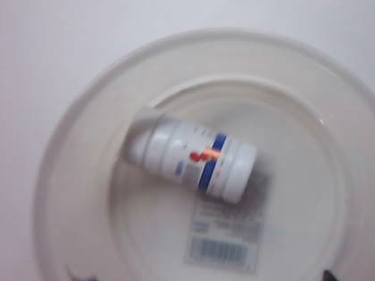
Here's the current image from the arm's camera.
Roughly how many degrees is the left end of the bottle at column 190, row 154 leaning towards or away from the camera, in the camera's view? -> 3° away.
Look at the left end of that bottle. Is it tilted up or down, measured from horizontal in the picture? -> Up.
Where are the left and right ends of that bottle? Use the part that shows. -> column 127, row 131 and column 249, row 176
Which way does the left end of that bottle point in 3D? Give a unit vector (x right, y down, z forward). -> (-0.93, -0.35, 0.07)
